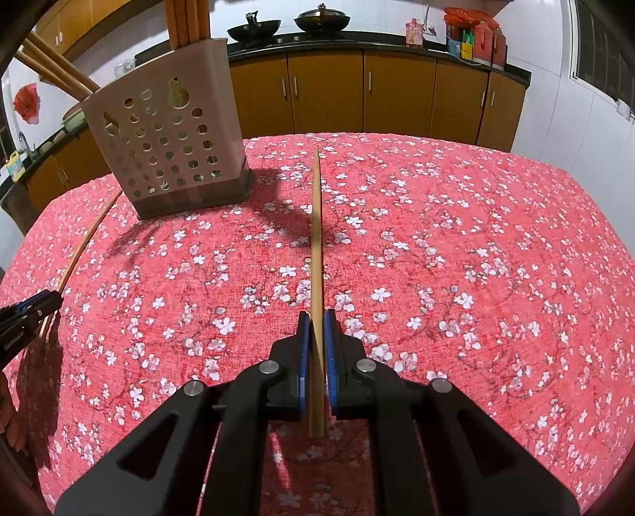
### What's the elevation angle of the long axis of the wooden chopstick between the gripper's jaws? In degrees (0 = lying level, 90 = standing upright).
0°

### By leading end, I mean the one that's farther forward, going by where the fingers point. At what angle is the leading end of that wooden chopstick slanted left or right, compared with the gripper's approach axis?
0°

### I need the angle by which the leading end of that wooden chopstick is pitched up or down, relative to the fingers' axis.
up by 35°

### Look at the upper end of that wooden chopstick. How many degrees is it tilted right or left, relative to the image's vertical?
0°

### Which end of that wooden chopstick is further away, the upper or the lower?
upper

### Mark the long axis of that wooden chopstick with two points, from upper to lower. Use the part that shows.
[316, 148] and [318, 437]

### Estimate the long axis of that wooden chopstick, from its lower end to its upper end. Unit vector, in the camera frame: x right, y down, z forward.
(-0.01, -0.76, 0.65)

